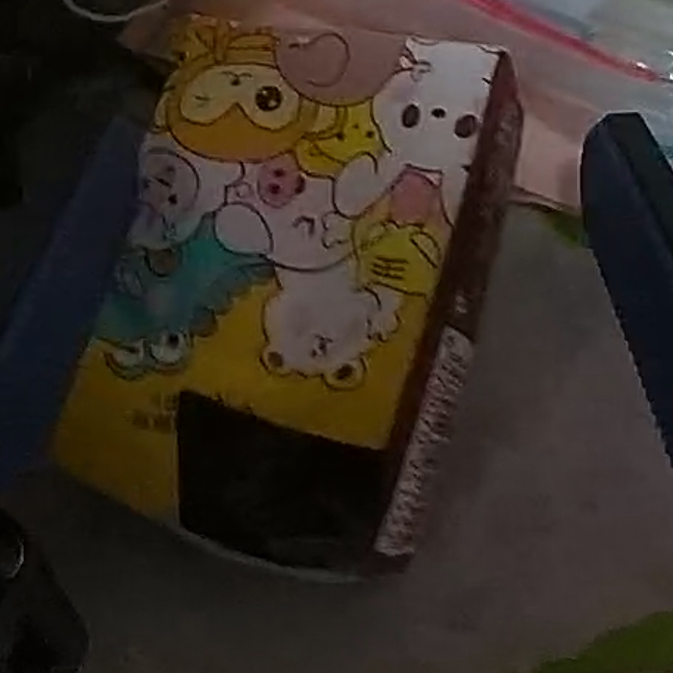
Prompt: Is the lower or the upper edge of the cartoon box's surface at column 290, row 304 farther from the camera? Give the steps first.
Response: Normal (right, down, forward): [-0.19, -0.12, -0.97]
Result: The upper edge

